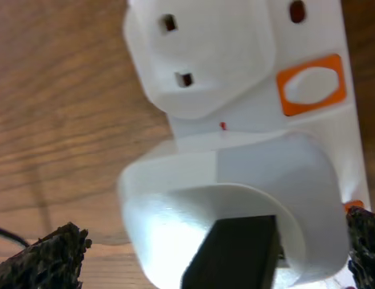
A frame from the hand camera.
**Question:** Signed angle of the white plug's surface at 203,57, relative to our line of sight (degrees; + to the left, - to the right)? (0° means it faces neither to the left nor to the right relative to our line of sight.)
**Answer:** 16

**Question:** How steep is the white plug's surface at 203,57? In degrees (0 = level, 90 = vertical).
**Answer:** 1°

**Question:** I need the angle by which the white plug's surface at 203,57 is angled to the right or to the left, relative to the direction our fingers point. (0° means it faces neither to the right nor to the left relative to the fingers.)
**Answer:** left by 16°

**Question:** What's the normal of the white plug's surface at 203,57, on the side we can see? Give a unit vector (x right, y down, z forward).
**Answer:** x=-0.33, y=0.33, z=-0.88

